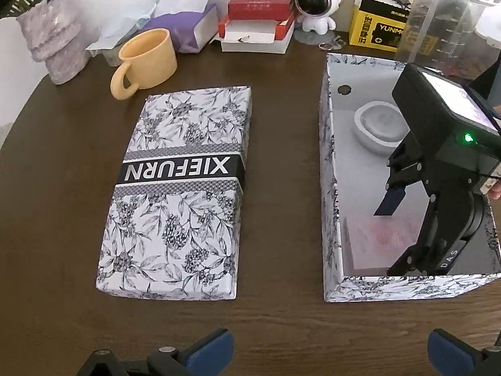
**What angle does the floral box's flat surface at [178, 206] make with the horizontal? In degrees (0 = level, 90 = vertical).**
0°.

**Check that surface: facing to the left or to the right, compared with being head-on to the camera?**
Left.

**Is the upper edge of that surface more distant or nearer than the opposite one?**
More distant.

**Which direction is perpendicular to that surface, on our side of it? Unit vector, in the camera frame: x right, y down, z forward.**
[-0.11, -0.51, -0.85]

